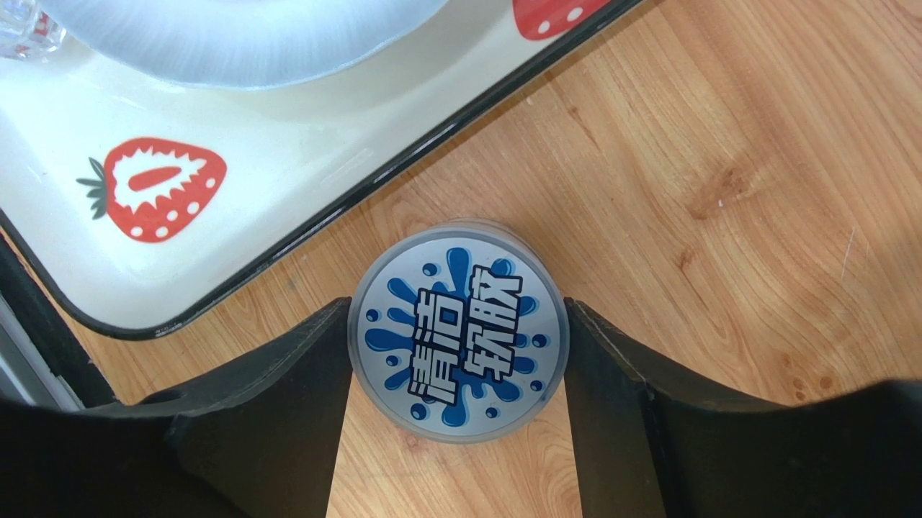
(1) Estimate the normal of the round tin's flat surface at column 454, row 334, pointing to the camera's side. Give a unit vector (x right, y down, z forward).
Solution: x=-0.07, y=0.07, z=-0.99
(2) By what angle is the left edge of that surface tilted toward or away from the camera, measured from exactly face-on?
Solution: 5° away
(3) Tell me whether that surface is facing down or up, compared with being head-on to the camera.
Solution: down
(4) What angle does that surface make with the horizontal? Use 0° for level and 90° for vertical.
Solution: 3°
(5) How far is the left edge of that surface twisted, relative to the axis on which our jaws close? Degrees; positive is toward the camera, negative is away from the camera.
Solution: -4
